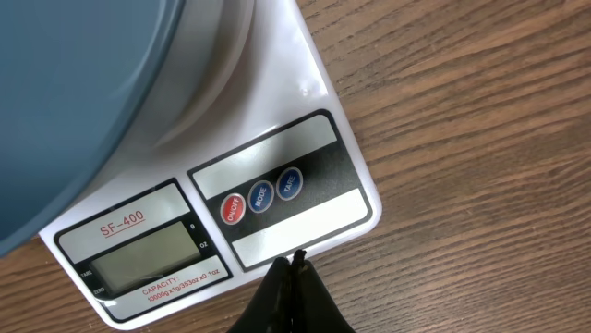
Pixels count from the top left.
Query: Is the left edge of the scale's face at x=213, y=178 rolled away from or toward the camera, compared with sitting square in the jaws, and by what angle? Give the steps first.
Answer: Normal (right, down, forward): [0.00, 0.23, -0.97]
Line between the fingertips: [1.00, 0.01, 0.00]
Result: 0°
